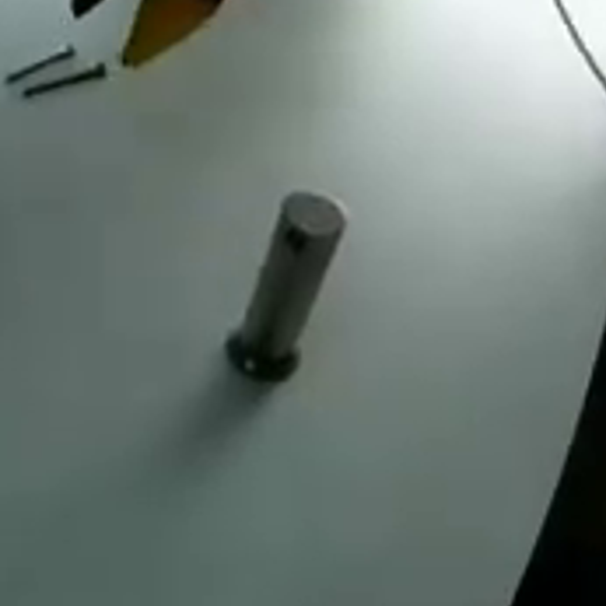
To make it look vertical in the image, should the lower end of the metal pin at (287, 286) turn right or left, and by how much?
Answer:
turn it right by 20 degrees
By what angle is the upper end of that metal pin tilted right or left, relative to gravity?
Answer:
left by 1 degree
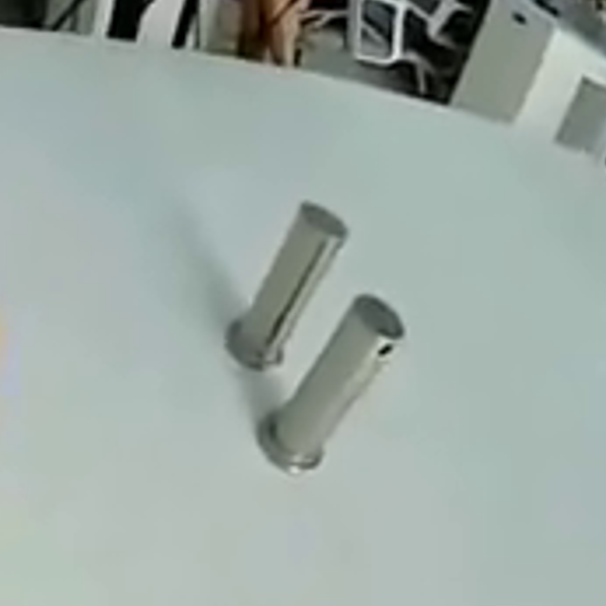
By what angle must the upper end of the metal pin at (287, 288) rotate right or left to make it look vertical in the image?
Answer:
turn it left by 29 degrees
